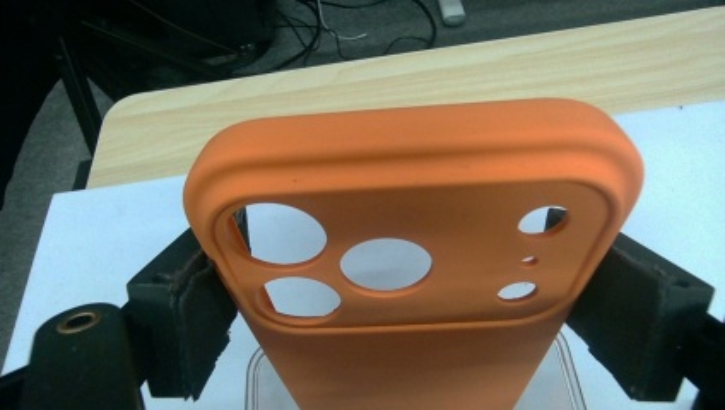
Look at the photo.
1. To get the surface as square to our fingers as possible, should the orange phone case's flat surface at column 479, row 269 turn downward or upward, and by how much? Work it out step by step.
Normal (right, down, forward): [0.00, 0.66, -0.75]
Fingers: [0.00, -0.32, 0.95]
Result: Turn it 23° upward.
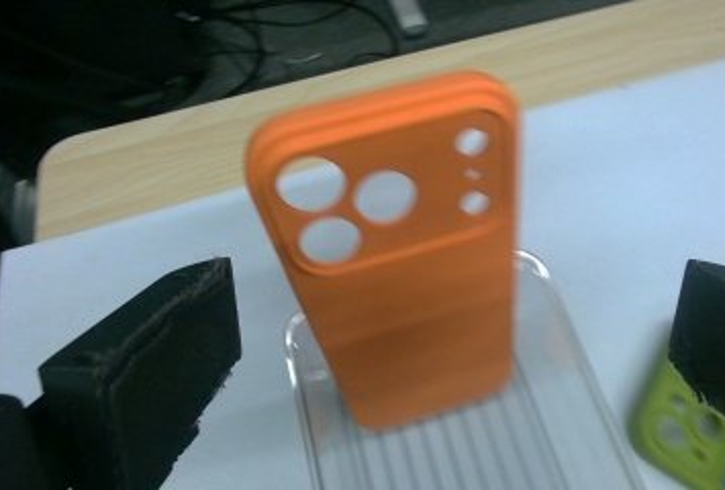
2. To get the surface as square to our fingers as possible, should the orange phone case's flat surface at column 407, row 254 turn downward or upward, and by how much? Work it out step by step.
Normal (right, down, forward): [0.14, 0.64, -0.76]
Fingers: [0.11, -0.32, 0.94]
Result: Turn it 22° upward.
